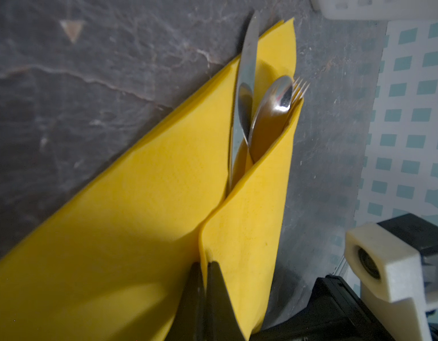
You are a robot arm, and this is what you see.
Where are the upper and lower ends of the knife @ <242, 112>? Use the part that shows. <253, 10> and <233, 194>
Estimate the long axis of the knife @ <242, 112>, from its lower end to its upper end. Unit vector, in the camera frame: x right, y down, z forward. x=0.11, y=-0.99, z=-0.08
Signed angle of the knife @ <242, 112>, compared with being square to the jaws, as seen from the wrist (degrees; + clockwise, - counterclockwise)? 7
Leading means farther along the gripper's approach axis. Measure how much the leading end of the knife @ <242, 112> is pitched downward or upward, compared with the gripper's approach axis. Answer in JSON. {"direction": "up", "degrees": 67}
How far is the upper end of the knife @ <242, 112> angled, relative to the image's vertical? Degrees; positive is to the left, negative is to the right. -6
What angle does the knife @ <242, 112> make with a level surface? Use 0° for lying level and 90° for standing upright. 2 degrees.
